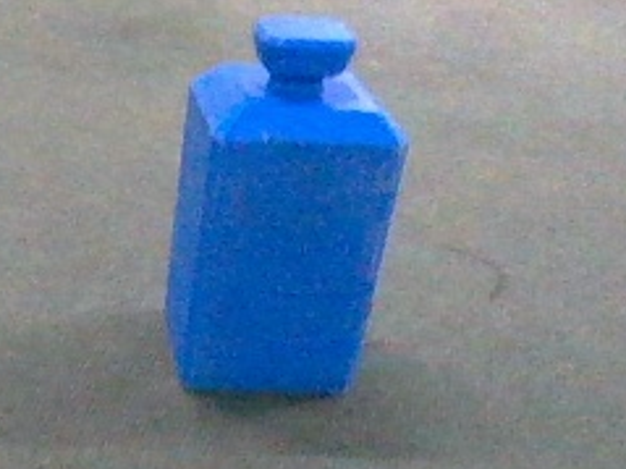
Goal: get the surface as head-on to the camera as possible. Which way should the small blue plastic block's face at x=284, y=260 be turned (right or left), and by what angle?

turn it 12 degrees left

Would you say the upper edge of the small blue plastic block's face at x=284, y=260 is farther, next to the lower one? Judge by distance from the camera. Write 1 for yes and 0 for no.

0

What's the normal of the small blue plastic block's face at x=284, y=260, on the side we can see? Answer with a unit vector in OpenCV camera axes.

(0.21, 0.43, -0.88)

